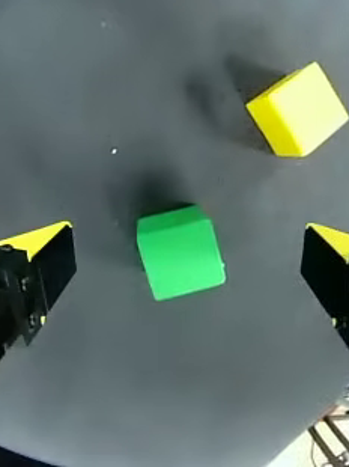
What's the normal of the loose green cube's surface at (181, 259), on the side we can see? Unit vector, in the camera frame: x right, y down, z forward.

[0.09, 0.23, -0.97]

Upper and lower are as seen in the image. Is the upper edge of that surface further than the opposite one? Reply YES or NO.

NO

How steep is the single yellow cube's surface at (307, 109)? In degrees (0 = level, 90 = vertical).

0 degrees.

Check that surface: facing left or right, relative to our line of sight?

Right.

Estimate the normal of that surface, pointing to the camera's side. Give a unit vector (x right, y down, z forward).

[0.09, 0.26, -0.96]

